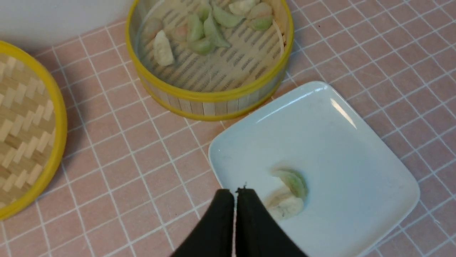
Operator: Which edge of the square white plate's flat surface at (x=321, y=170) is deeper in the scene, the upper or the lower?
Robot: The upper edge
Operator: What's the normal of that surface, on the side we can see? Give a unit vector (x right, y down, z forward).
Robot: (0.02, -0.42, -0.91)
